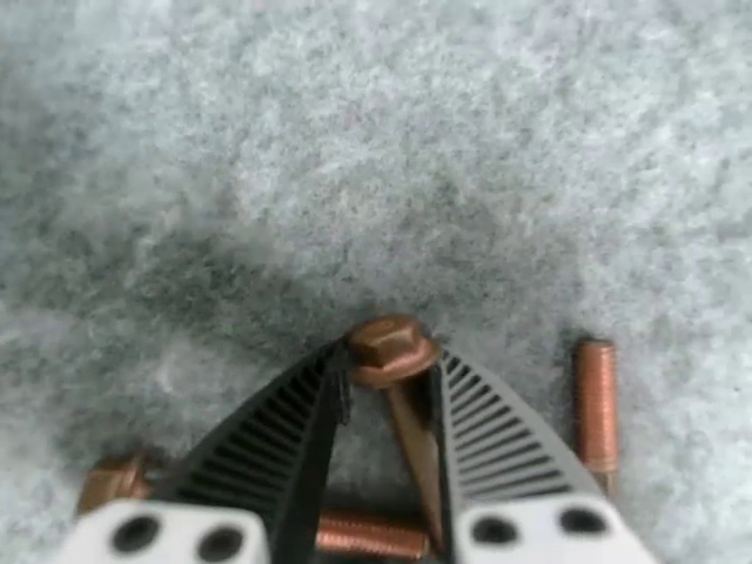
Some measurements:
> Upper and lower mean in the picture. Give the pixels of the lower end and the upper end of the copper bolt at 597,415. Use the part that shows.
600,495 and 594,340
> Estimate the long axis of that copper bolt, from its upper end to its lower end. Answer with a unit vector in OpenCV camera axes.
x=0.07, y=0.99, z=0.09
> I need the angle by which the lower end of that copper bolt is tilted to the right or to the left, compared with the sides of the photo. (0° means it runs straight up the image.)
To the right by 2°
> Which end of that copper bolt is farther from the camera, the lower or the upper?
The lower end
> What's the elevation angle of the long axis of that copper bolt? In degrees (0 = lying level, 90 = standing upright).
3°
